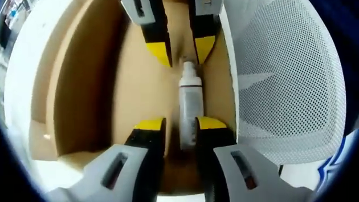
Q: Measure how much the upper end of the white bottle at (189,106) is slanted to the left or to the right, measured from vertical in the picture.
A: Right by 2 degrees.
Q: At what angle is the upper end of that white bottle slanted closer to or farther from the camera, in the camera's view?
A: Farther by 7 degrees.
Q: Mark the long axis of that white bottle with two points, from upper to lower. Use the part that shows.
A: (191,60) and (187,151)
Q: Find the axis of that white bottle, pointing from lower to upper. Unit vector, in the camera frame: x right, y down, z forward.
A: (0.06, -0.99, 0.14)
